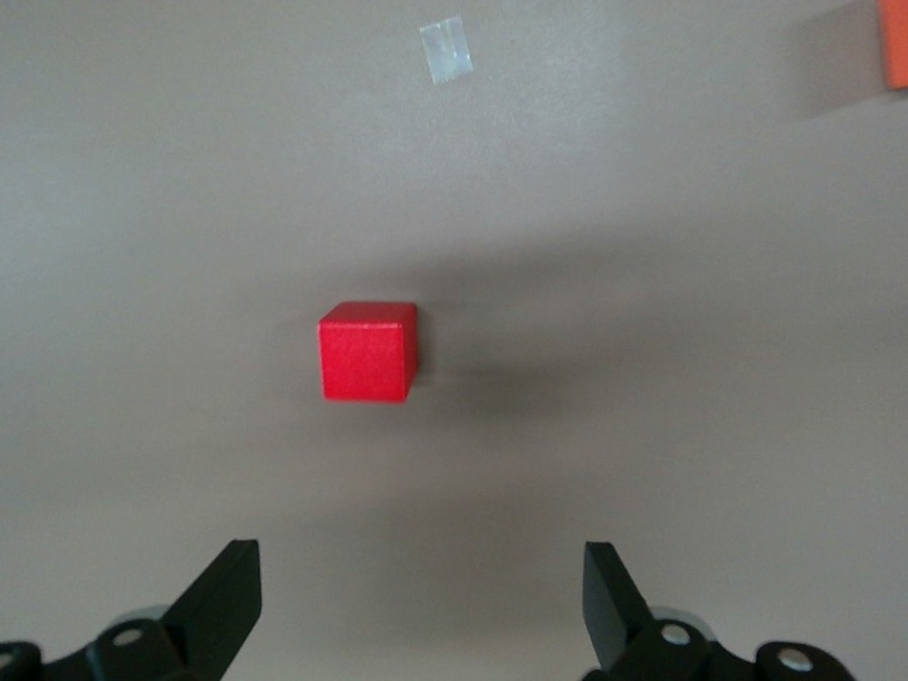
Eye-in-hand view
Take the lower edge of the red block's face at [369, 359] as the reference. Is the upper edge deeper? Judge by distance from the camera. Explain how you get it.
Normal (right, down, forward): (-0.06, 0.31, -0.95)
Result: No
